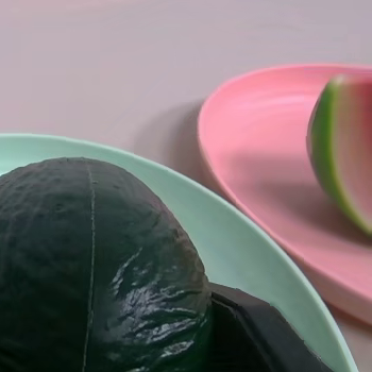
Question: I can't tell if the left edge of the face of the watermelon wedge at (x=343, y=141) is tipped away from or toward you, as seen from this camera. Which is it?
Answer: toward

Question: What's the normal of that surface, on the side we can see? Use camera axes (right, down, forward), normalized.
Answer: [0.17, 0.03, -0.98]

